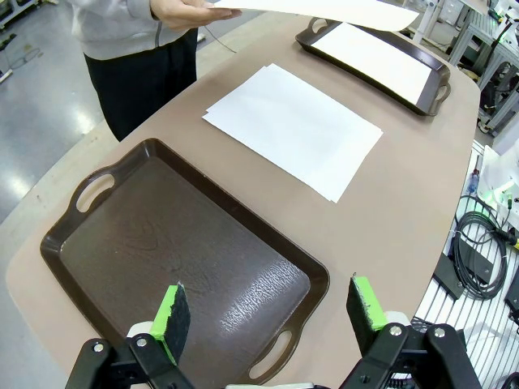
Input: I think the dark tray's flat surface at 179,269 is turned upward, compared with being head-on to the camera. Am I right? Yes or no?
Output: Yes
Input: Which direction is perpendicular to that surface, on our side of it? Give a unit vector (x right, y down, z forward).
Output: (0.06, -0.45, -0.89)
